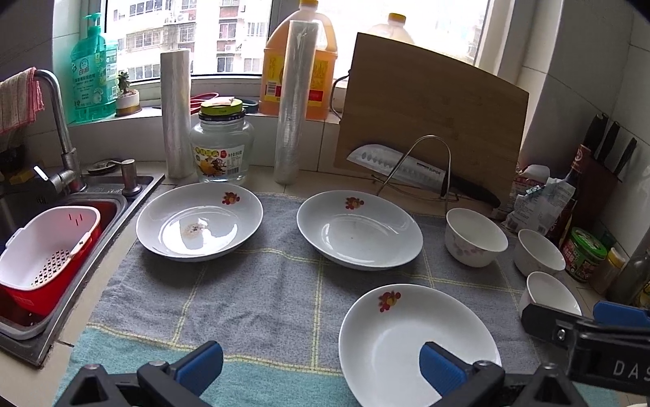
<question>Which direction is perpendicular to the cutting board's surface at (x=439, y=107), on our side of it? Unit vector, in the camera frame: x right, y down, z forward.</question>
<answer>[0.03, 0.21, -0.98]</answer>
